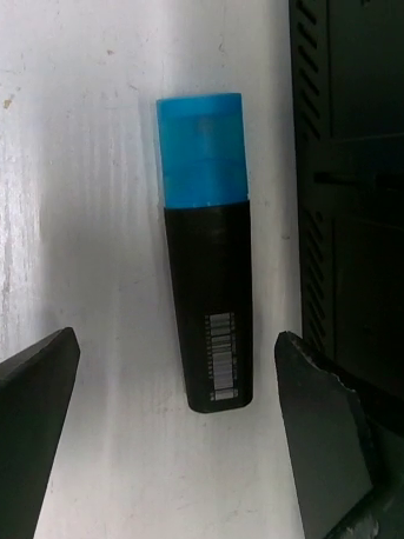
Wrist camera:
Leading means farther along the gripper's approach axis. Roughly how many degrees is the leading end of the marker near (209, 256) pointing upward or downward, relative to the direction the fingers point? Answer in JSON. {"direction": "up", "degrees": 58}
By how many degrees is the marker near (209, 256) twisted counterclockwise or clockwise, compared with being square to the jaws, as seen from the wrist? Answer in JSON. {"direction": "CCW", "degrees": 7}
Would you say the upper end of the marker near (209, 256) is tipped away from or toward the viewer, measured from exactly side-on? toward
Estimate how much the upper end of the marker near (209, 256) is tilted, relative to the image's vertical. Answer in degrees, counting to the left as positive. 5
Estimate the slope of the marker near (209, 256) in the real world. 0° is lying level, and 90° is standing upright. 3°
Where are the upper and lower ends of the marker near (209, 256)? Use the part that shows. (195, 95) and (223, 411)
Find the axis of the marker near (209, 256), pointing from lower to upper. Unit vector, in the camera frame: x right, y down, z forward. (-0.09, -0.96, -0.28)
